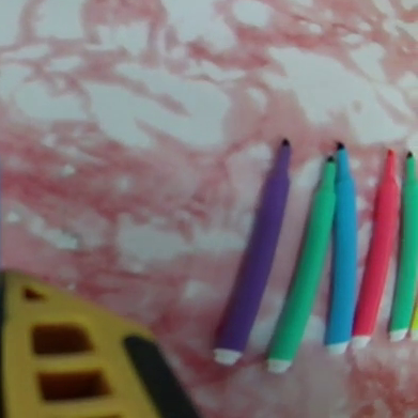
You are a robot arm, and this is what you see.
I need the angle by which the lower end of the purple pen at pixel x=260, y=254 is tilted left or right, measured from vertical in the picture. left by 16°
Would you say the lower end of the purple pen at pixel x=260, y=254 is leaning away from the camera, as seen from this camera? no
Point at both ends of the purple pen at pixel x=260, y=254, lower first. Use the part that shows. x=220, y=364 and x=285, y=139
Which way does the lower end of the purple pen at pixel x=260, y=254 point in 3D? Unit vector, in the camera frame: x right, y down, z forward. (-0.25, 0.90, -0.36)
